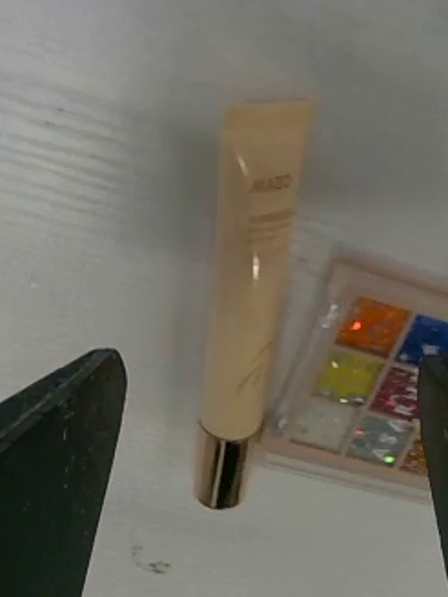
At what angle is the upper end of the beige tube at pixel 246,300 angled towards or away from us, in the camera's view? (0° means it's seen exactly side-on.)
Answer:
Towards by 29 deg.
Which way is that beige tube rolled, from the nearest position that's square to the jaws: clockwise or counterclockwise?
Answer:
CW.
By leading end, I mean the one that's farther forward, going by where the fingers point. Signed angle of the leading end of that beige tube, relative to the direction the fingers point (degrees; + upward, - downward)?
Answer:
64
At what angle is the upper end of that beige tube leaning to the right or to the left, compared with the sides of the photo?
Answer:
Right by 7 deg.
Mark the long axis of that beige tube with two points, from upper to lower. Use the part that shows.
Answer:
272,95 and 219,509
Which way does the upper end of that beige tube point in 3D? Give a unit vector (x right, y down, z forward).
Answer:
x=0.10, y=-0.89, z=-0.45
